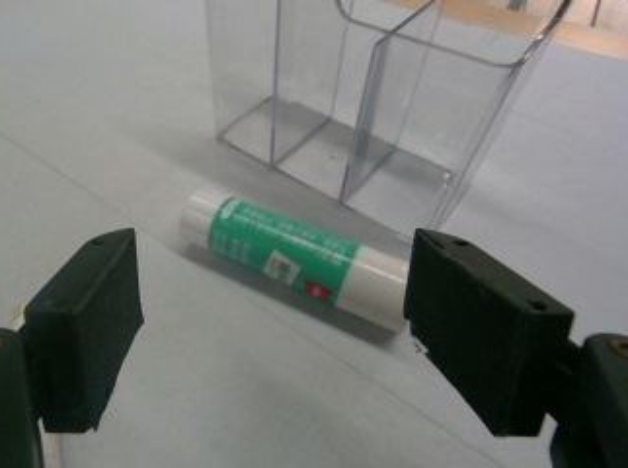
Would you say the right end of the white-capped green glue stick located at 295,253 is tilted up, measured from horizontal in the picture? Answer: No.
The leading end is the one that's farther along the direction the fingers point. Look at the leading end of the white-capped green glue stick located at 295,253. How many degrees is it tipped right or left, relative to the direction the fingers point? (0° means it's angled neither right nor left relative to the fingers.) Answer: 64 deg left.
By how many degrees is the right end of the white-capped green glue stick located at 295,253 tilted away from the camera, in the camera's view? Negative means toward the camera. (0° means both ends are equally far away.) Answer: -12
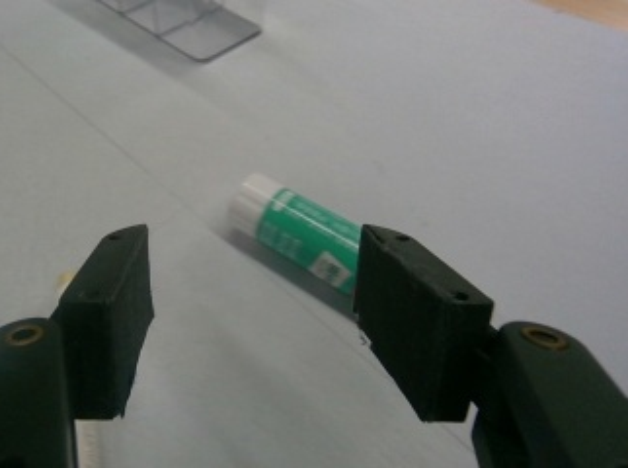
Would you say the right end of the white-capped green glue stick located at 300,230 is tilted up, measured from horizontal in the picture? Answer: No.
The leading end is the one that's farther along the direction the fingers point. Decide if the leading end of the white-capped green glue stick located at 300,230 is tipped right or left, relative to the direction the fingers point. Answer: Left.
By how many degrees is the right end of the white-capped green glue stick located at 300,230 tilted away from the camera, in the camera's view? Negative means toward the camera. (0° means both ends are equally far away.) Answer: -13
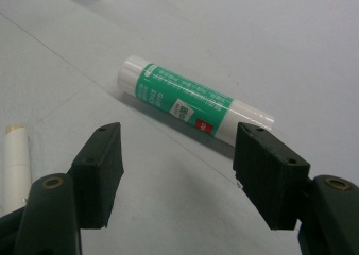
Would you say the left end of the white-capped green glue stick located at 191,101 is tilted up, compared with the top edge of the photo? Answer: Yes.
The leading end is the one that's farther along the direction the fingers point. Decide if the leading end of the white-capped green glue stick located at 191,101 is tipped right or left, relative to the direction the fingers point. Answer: Left.
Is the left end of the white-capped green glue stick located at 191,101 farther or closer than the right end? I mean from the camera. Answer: Farther.
